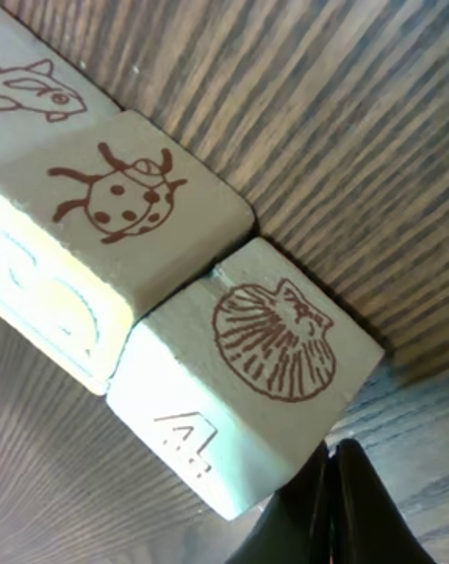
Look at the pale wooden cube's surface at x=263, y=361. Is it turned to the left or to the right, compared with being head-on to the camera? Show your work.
Normal (right, down, forward): [0.27, -0.49, -0.83]
Result: right
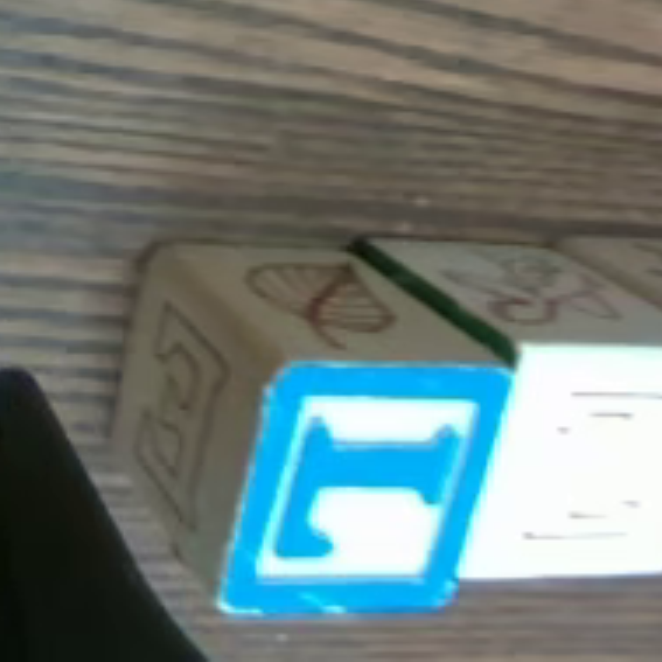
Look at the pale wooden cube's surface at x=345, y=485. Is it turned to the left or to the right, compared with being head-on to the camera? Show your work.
Normal (right, down, forward): [0.50, 0.45, -0.74]
Result: right
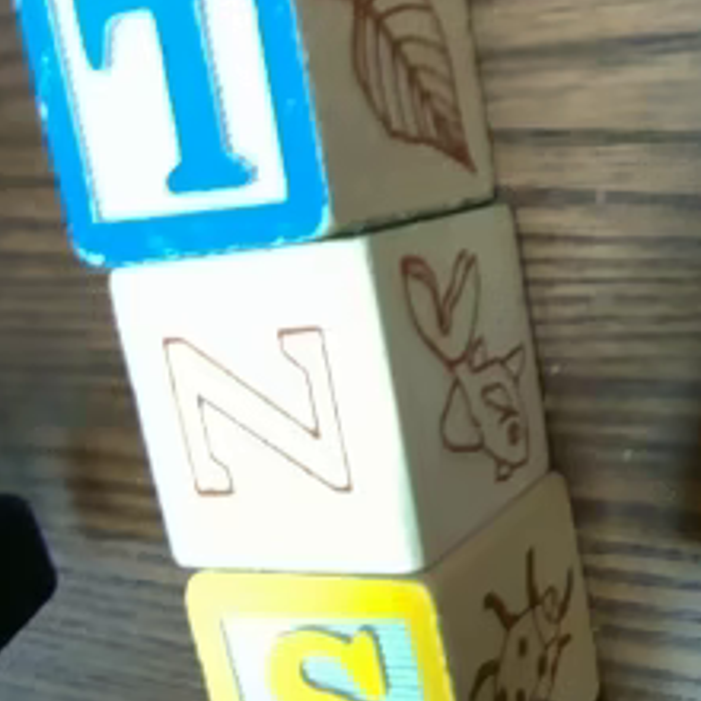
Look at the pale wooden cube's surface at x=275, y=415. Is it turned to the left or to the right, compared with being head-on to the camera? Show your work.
Normal (right, down, forward): [-0.56, 0.22, -0.80]
Result: left
